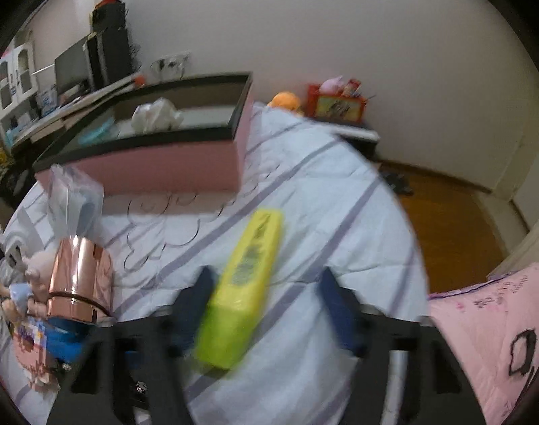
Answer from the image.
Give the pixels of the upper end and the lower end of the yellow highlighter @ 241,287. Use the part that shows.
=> 269,207 and 214,366
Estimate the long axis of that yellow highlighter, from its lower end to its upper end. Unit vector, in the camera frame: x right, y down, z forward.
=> [0.24, -0.70, 0.68]
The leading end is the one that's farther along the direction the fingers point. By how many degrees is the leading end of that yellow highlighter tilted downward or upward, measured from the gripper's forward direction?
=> Up by 33 degrees.
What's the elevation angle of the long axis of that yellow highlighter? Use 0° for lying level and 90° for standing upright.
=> 1 degree.
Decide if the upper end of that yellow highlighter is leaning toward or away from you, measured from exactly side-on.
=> Away.
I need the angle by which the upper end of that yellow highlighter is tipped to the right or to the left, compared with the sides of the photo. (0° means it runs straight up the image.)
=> Right by 19 degrees.
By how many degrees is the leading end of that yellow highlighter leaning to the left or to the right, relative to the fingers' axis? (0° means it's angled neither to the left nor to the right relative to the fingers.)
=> Right by 17 degrees.
